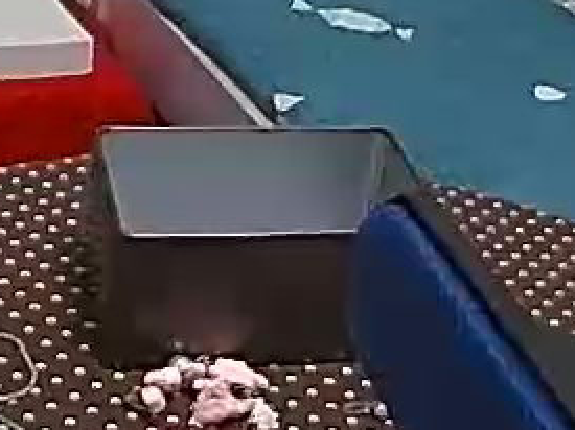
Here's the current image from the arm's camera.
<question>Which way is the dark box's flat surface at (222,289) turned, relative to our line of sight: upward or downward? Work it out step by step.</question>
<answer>Normal (right, down, forward): (0.23, 0.51, -0.83)
Result: Down</answer>
